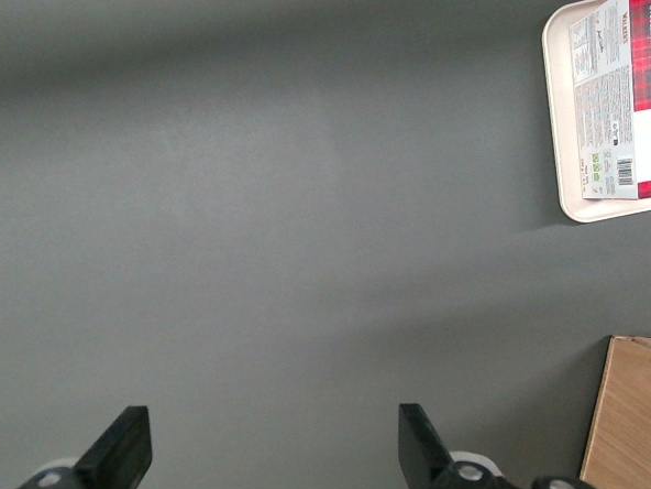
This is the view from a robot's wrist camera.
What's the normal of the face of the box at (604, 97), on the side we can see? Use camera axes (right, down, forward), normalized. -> [-0.99, 0.16, -0.01]
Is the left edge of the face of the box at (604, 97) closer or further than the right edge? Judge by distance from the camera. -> Further
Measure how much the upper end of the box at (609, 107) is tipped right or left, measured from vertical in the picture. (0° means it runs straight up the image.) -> 1° left
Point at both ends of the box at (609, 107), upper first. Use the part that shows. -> (608, 0) and (611, 201)
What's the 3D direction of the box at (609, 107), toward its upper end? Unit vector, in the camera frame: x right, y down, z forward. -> [-0.15, -0.98, -0.14]
